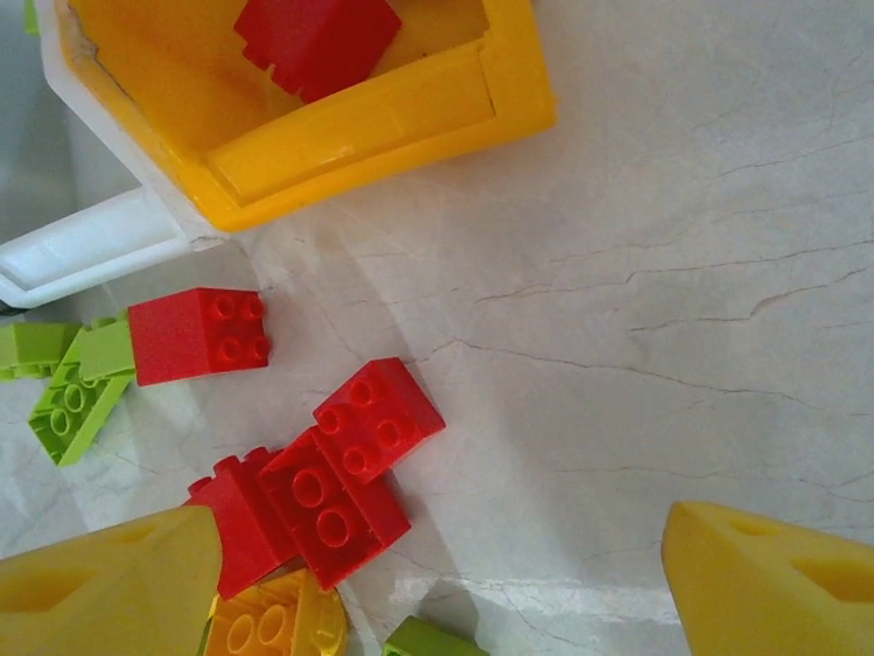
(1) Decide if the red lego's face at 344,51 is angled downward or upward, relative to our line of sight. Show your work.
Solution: Normal (right, down, forward): [0.64, 0.70, -0.32]
Result: Down
